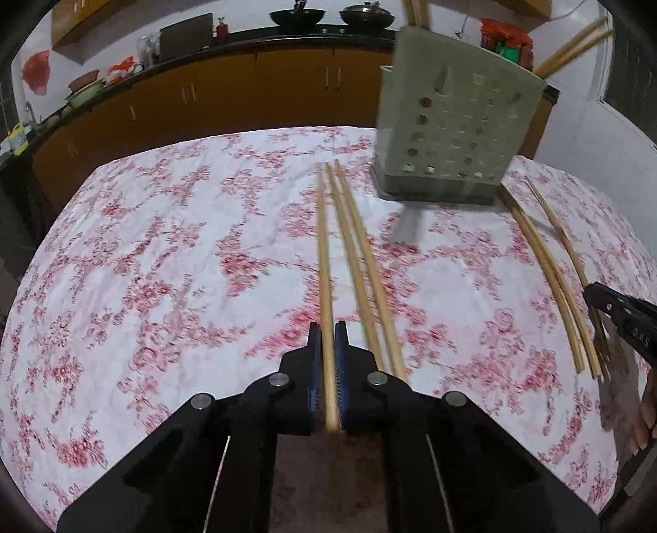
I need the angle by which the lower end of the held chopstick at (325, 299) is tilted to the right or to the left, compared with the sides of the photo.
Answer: 3° right
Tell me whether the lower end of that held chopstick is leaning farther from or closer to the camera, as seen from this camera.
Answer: closer
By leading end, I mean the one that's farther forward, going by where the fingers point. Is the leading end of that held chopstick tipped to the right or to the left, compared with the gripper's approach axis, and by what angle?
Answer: 3° left
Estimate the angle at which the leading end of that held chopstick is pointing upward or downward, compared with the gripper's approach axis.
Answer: 35° up
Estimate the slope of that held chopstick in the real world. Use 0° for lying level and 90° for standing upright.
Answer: 2°
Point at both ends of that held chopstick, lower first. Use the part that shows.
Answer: (332, 432) and (319, 164)
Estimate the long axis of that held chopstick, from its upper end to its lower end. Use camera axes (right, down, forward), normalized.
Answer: [0.05, 0.76, -0.64]
